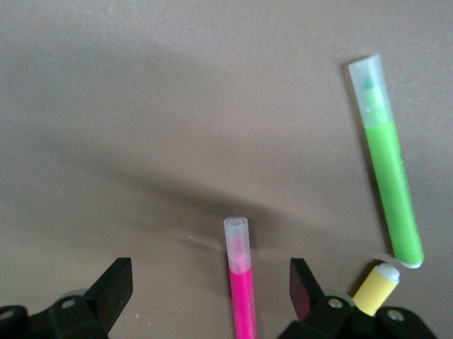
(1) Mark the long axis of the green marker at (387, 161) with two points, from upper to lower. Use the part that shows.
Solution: (362, 59) and (412, 268)
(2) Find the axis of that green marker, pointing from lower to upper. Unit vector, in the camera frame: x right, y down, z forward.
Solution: (-0.35, -0.91, -0.21)
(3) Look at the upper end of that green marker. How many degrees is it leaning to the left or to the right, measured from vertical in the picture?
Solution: 14° left
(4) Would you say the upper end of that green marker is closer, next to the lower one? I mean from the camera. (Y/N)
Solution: Y
